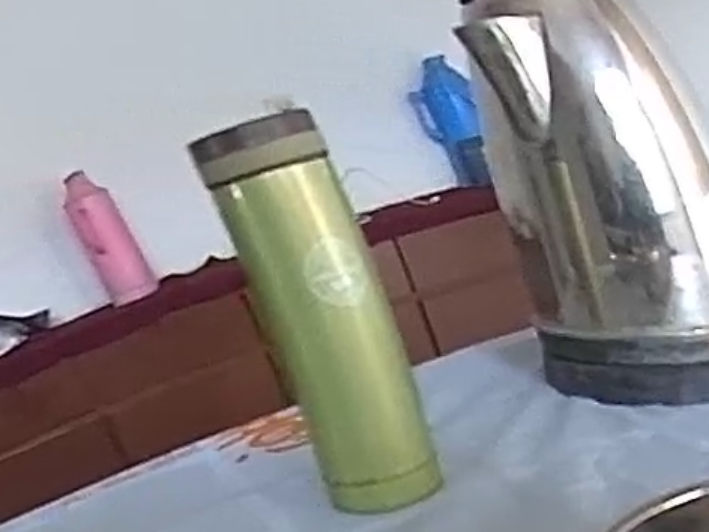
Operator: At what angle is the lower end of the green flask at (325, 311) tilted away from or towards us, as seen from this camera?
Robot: 8 deg away.
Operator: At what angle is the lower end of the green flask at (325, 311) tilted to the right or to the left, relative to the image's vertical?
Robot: 20 deg right.
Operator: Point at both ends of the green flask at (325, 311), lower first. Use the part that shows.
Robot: (387, 509) and (245, 121)
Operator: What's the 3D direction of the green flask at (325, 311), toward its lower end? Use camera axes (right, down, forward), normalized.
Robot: [0.29, 0.95, 0.09]
